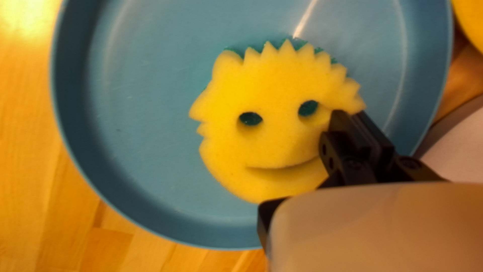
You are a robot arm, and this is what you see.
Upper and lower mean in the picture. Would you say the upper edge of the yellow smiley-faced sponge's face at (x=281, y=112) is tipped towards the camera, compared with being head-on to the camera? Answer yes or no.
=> yes
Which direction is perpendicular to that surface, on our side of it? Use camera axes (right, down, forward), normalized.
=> [0.02, 0.40, -0.92]
